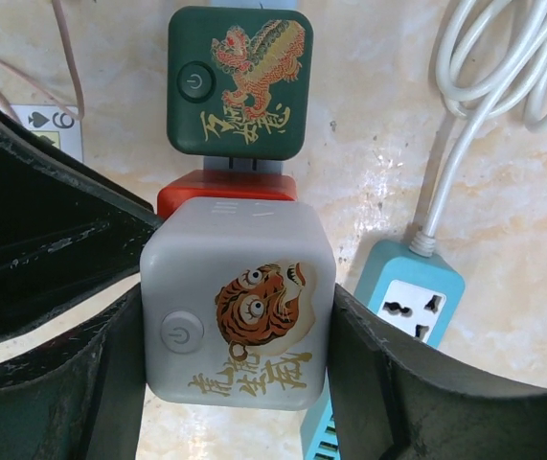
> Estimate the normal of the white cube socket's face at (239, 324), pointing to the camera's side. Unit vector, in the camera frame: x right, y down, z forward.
(0.04, 0.23, -0.97)
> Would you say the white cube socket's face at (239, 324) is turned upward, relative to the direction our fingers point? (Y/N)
Y
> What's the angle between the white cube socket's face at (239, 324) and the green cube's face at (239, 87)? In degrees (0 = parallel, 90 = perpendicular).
3 deg
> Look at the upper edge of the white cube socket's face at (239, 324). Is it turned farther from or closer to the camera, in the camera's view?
Closer
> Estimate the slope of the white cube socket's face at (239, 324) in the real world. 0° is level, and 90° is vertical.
3 deg
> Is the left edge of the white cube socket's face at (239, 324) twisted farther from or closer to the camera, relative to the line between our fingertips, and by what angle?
Farther by 1 deg
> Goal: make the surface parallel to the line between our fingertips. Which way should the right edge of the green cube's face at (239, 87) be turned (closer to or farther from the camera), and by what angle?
Turn it farther from the camera by 4 deg
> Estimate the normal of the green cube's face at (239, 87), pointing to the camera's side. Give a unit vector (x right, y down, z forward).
(-0.01, 0.24, -0.97)
